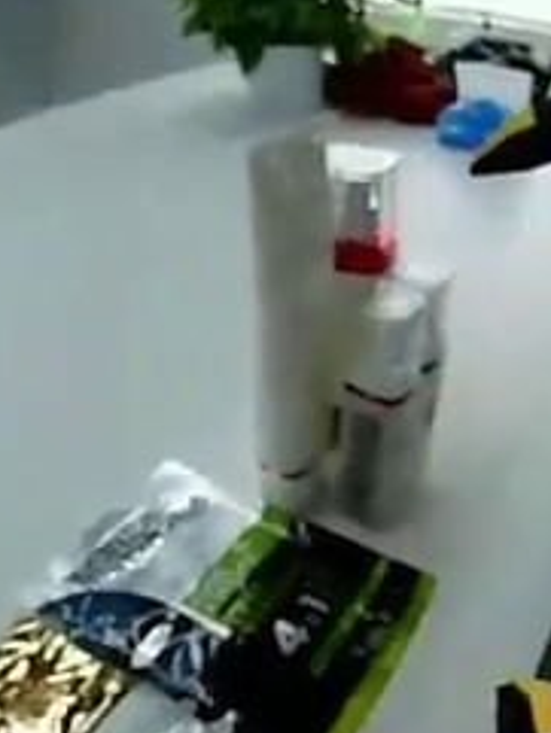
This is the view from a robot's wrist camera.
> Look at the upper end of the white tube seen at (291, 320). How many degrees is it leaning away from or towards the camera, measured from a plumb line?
Away by 1°
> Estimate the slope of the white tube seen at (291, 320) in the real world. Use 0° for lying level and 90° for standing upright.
89°
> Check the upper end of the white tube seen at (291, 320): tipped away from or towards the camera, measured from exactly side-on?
Towards
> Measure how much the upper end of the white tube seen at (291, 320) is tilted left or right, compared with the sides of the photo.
Left by 1°
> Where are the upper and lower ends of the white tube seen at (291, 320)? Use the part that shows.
(284, 132) and (289, 509)
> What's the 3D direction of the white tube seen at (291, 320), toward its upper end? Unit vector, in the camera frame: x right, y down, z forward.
x=-0.01, y=-0.84, z=-0.54
